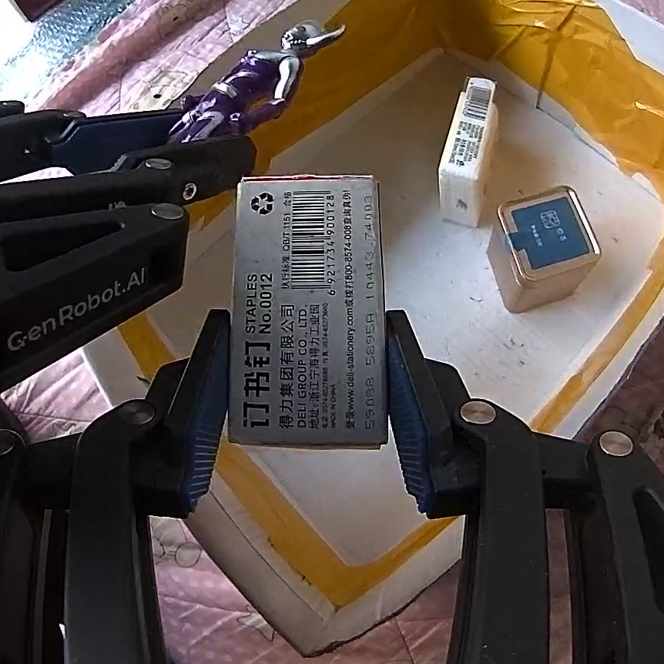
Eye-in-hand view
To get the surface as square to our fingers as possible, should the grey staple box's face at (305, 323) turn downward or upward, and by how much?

Turn it downward by 40°.

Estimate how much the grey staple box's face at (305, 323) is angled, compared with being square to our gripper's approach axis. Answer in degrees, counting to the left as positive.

8

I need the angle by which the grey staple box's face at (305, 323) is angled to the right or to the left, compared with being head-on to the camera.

To the left by 6°.

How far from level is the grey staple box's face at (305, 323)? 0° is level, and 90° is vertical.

8°.

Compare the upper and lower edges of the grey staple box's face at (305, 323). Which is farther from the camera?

The upper edge.

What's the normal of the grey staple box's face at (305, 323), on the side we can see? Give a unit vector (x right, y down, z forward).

x=-0.05, y=-0.16, z=-0.99

